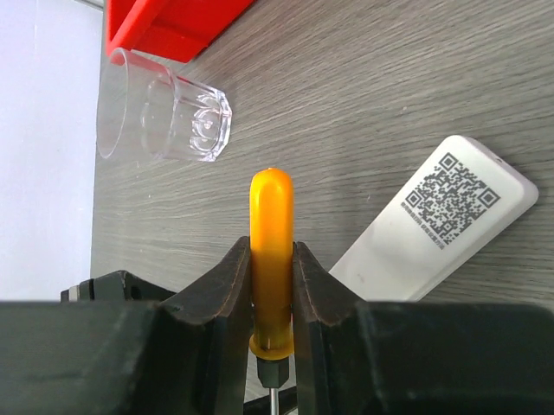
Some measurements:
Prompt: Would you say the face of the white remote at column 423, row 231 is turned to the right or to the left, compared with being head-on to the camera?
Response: Left.

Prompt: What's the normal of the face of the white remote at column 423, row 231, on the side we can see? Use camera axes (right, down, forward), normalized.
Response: (-0.75, -0.03, -0.66)

